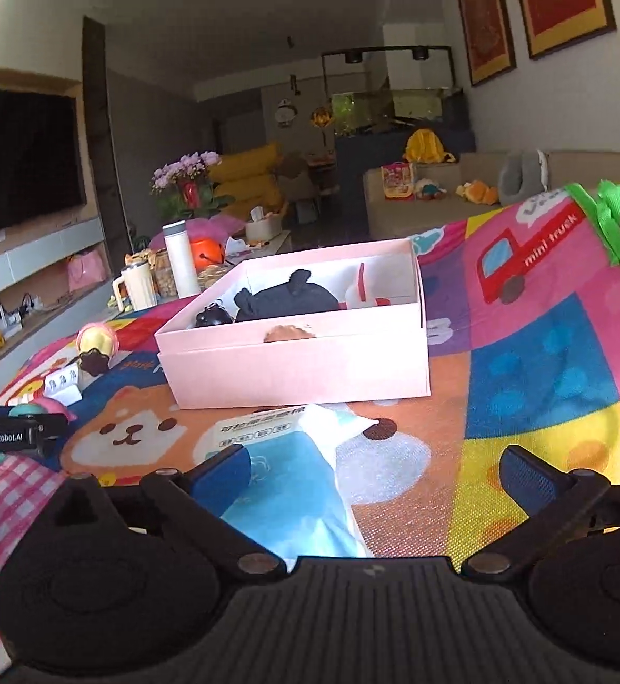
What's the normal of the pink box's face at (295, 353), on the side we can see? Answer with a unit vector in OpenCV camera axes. [-0.22, 0.41, -0.89]
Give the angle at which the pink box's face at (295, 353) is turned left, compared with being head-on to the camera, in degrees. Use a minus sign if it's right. 16
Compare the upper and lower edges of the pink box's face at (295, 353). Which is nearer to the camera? Upper
